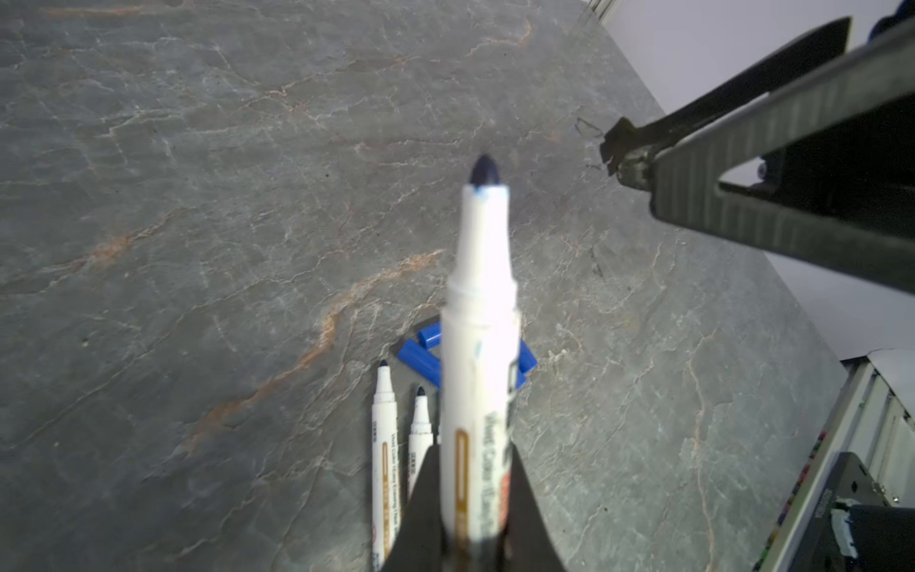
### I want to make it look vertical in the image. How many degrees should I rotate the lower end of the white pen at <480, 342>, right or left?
Turn it 2° right

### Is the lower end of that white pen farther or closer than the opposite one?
Farther

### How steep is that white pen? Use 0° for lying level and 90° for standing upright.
36°

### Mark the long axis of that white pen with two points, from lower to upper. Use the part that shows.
<473, 570> and <485, 155>

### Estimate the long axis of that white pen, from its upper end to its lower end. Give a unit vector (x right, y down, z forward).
[-0.02, 0.98, 0.22]

